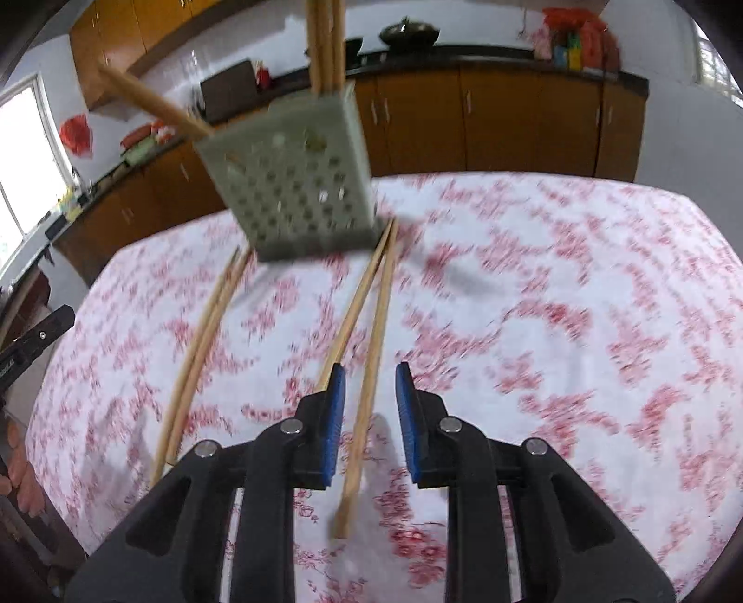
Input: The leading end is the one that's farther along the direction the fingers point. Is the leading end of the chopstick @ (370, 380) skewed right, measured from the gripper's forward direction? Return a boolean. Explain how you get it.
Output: Ends: upper (396, 219); lower (341, 538)
Axis, lower to upper (right, down, forward): (0.15, -0.76, 0.63)
Fingers: (-0.01, -0.25, 0.97)
Result: true
